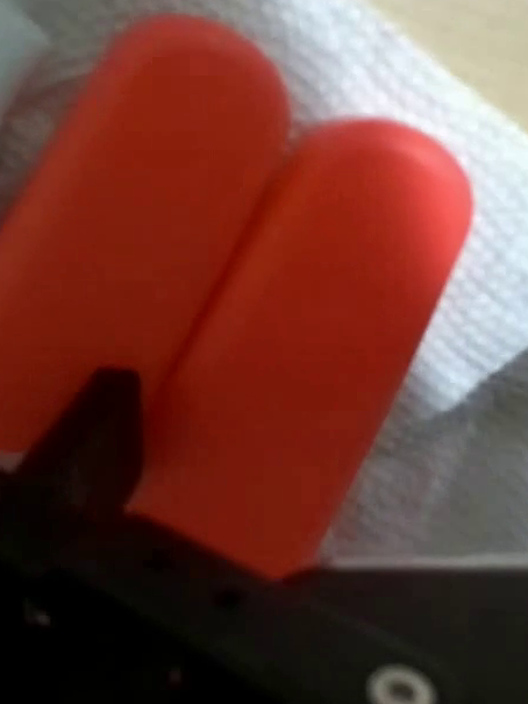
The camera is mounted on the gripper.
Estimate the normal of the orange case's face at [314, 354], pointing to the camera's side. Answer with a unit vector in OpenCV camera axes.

x=0.14, y=0.25, z=-0.96

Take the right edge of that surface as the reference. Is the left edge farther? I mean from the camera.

No.

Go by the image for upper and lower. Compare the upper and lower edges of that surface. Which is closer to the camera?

Upper.

